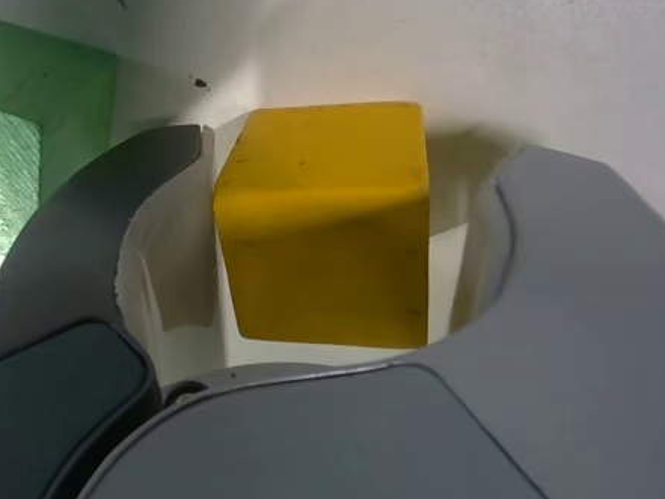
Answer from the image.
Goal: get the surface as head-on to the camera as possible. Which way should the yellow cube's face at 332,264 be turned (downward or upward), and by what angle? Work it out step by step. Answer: Normal (right, down, forward): x=-0.03, y=0.55, z=-0.84
Result: Turn it upward by 34°
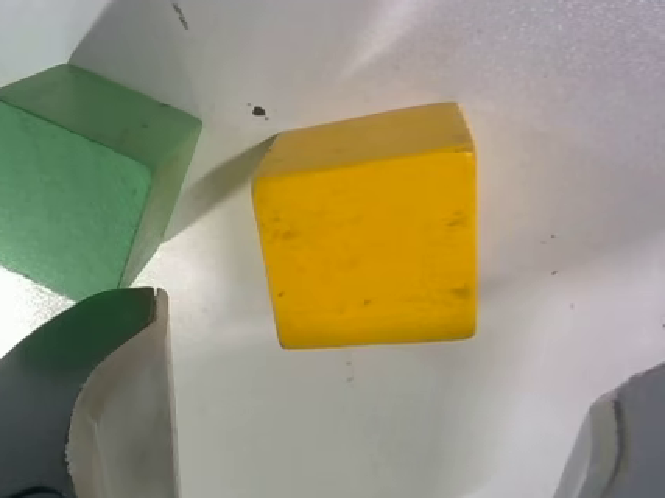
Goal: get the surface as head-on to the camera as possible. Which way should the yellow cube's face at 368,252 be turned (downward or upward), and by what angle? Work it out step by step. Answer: Normal (right, down, forward): x=-0.08, y=0.35, z=-0.93
Result: Turn it upward by 21°
